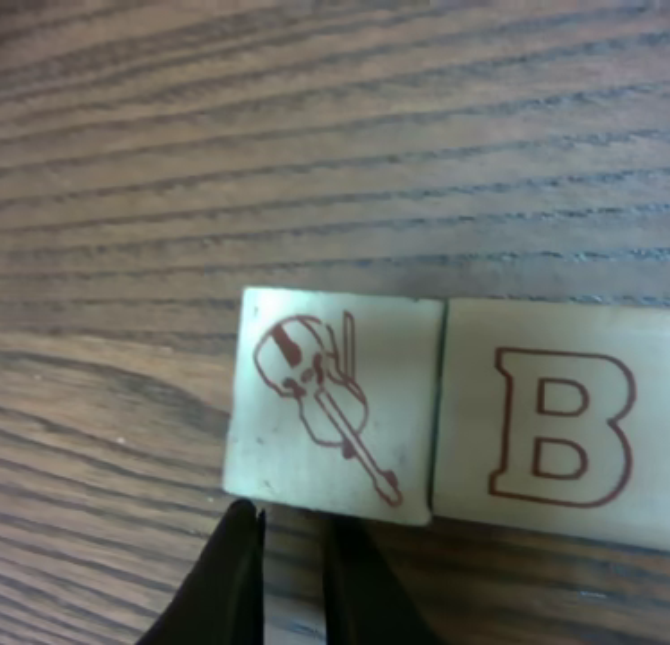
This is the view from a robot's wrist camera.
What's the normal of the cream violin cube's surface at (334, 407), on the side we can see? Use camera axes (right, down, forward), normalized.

(-0.25, -0.09, -0.96)

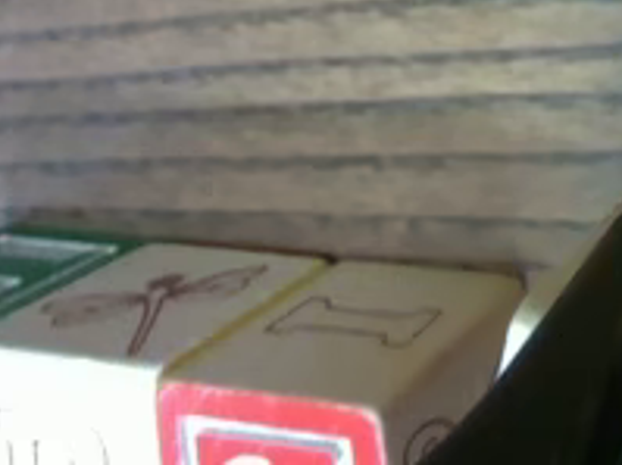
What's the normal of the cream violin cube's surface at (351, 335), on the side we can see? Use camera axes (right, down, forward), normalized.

(-0.13, -0.91, -0.38)

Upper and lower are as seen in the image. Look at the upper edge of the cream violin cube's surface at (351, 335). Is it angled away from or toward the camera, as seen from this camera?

Away from the camera

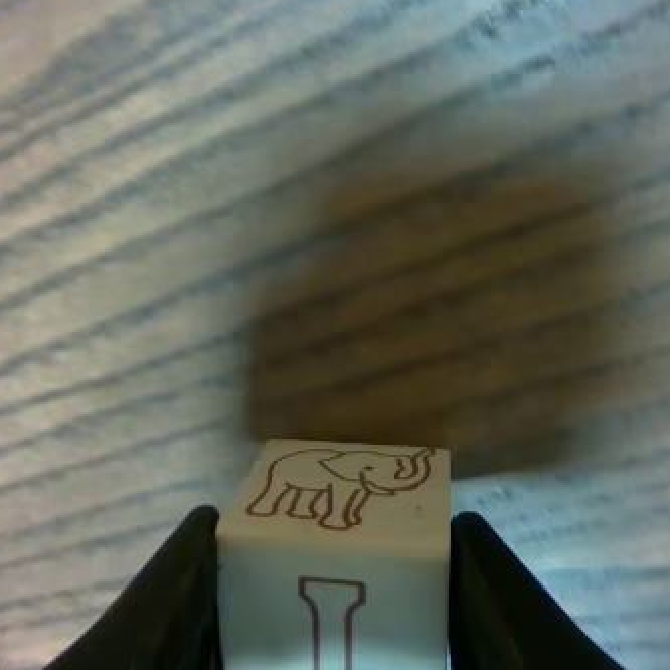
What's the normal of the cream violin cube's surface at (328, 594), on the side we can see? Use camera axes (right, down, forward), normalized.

(-0.14, 0.19, -0.97)

